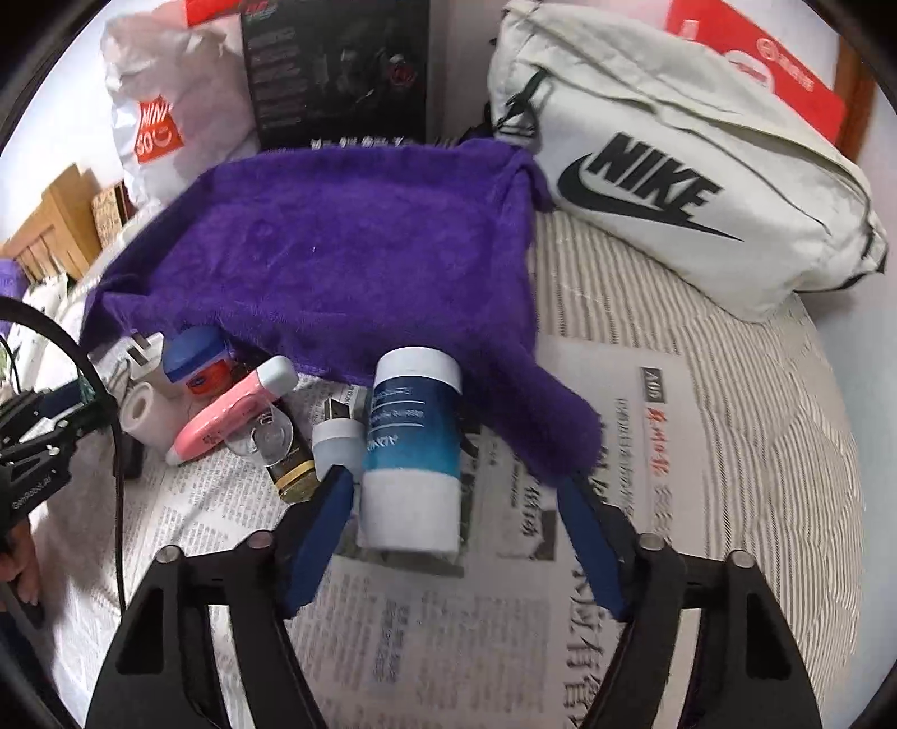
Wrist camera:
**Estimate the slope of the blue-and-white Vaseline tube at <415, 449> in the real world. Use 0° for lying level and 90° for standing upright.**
3 deg

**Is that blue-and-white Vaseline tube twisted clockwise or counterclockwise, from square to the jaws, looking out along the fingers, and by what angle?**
1 deg CW

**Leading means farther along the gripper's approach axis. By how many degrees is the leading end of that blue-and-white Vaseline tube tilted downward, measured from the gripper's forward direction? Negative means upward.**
-47

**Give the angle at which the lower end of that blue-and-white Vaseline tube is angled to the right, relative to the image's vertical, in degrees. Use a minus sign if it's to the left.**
-3

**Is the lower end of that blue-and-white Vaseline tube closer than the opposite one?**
Yes

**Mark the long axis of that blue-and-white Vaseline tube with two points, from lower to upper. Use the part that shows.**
<410, 551> and <422, 347>

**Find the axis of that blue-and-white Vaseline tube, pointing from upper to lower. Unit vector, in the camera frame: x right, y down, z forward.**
(-0.02, 0.85, -0.52)

